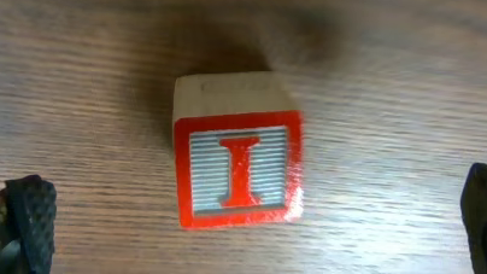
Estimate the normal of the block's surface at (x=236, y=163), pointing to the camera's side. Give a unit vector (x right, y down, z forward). [0.15, 0.40, -0.91]
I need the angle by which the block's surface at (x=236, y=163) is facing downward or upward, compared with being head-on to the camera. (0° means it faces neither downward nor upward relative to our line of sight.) 27 degrees downward
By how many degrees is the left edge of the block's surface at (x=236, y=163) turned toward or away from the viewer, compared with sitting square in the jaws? 9 degrees toward the viewer
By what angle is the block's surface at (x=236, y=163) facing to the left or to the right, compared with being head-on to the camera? 8 degrees to the right
